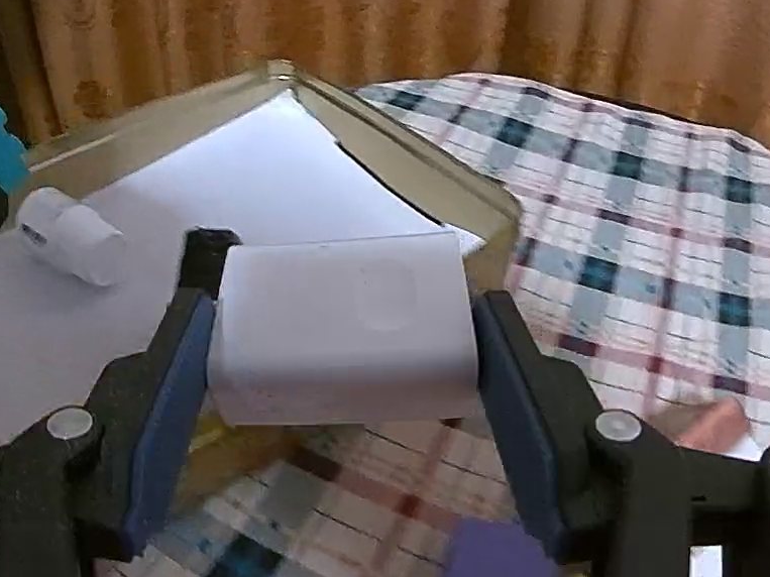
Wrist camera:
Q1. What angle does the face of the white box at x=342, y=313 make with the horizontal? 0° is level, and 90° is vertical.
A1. 10°.

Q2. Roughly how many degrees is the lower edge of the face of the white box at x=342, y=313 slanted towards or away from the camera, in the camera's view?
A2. 32° towards the camera.

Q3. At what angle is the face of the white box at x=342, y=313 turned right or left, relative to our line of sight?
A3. 7° left.

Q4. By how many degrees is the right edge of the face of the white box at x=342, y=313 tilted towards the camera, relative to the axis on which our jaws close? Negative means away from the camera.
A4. 6

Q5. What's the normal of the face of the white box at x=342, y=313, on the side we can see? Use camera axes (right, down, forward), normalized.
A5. (-0.05, -0.56, -0.83)

